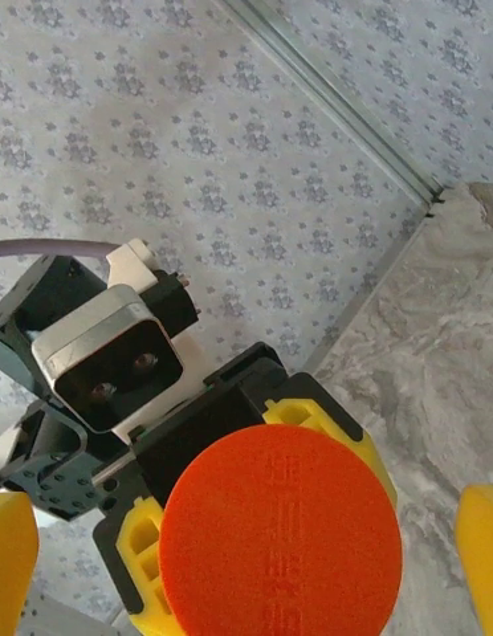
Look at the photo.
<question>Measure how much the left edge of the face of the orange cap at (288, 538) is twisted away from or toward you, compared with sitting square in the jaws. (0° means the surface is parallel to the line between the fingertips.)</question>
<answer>1° away from me</answer>
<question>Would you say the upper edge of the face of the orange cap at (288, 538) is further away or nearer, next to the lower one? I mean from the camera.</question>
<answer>Further away</answer>
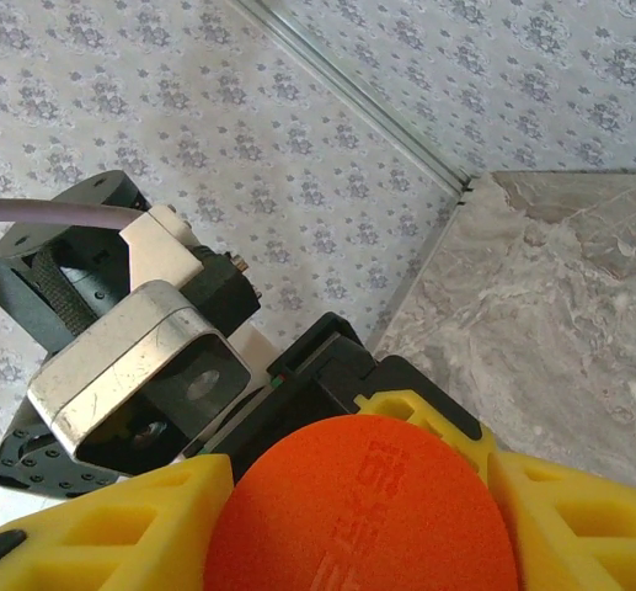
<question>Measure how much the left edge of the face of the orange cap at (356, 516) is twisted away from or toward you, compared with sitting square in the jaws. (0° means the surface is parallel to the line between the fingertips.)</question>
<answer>2° away from me</answer>
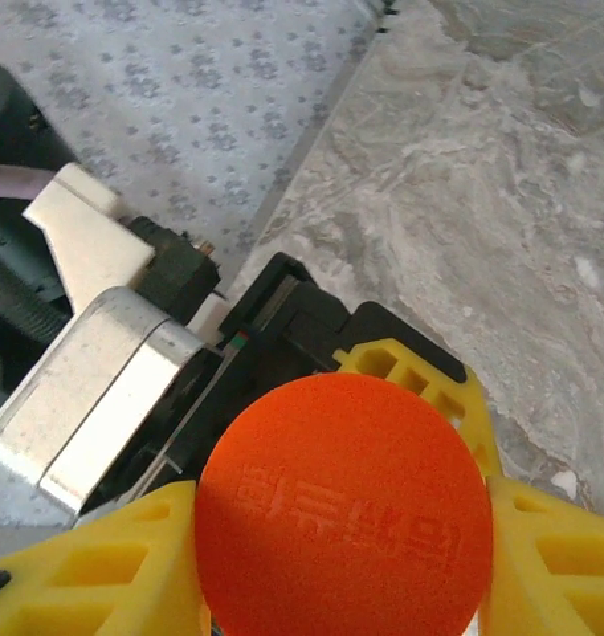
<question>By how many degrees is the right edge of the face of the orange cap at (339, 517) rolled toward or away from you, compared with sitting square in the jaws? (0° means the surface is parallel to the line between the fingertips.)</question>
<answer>4° toward me</answer>
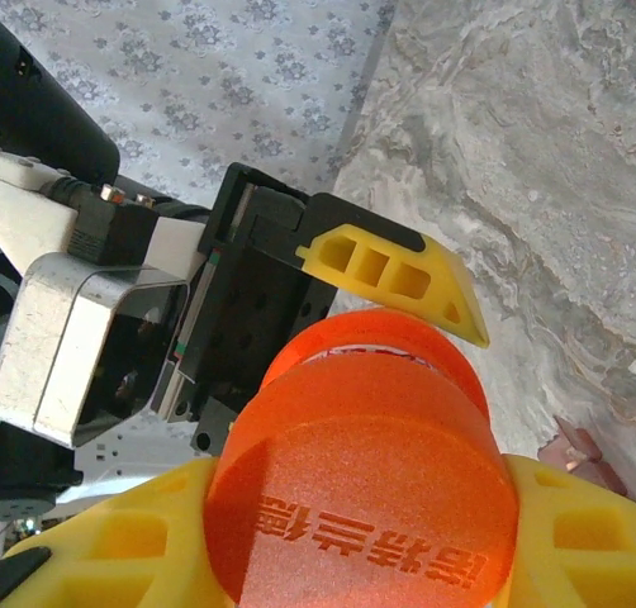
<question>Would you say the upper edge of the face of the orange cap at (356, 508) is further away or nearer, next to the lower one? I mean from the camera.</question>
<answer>Nearer</answer>
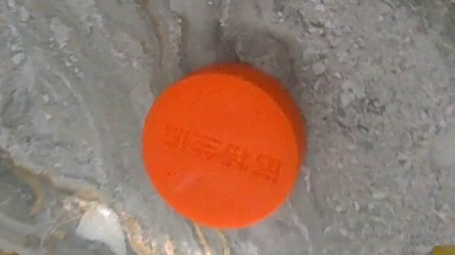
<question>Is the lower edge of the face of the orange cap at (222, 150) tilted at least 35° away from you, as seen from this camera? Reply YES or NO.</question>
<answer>NO</answer>
